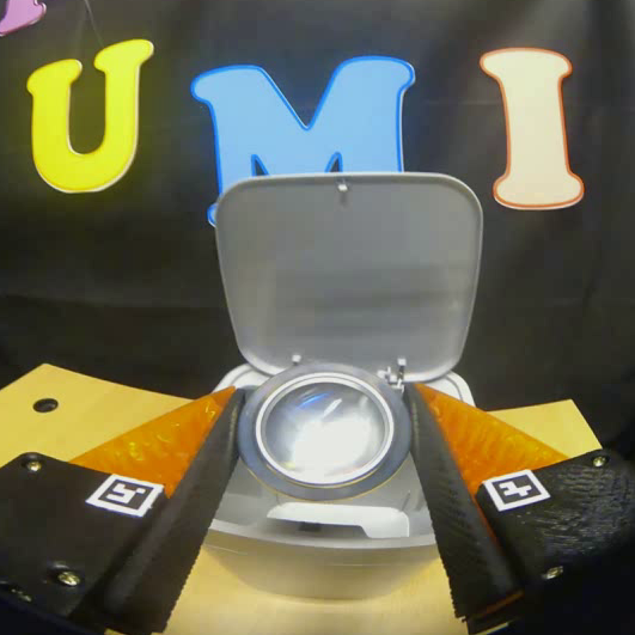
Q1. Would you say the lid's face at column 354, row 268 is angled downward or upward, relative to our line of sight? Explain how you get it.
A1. Normal (right, down, forward): x=-0.15, y=0.52, z=-0.84
Result: down

